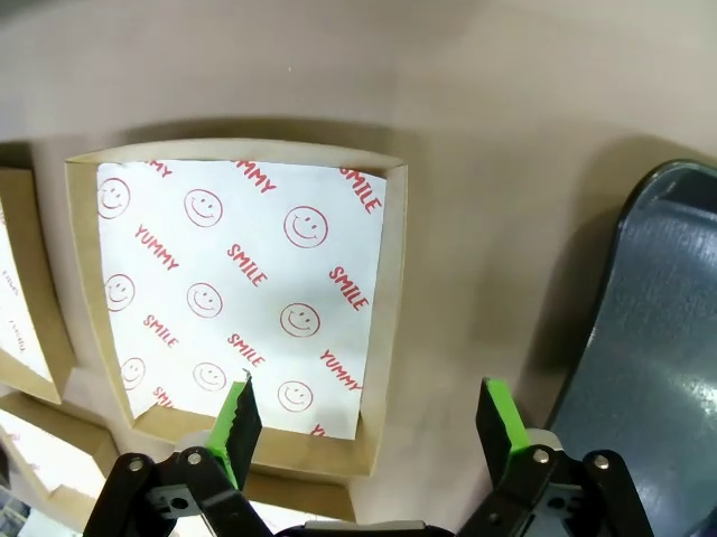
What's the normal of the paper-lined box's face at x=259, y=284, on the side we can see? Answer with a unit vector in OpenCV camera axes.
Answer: x=-0.09, y=0.41, z=-0.91
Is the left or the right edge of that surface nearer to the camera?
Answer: the right edge
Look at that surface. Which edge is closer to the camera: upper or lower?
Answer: the upper edge
